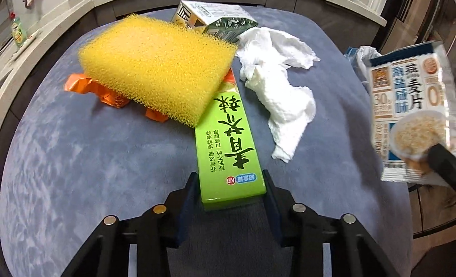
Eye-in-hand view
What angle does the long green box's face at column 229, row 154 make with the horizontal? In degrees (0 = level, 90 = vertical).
2 degrees

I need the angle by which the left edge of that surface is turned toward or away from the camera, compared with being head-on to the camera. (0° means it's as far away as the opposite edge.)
2 degrees toward

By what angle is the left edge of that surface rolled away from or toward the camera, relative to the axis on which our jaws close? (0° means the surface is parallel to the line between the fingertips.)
1 degree toward

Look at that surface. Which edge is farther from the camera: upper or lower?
Upper

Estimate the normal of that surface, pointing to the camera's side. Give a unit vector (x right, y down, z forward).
(0.02, -0.51, -0.86)

